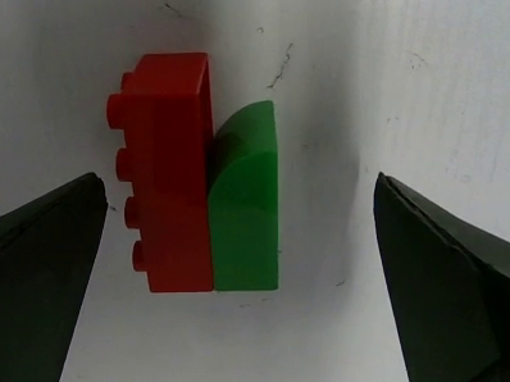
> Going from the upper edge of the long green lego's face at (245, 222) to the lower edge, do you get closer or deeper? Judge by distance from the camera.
deeper
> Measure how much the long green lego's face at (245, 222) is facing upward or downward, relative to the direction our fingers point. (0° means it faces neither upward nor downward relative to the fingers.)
25 deg up
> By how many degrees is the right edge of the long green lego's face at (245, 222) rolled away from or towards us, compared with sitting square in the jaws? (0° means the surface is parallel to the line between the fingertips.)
2 deg away
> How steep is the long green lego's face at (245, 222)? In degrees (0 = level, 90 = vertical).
2 deg
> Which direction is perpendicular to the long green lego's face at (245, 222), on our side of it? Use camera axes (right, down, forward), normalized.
x=0.03, y=0.54, z=-0.84
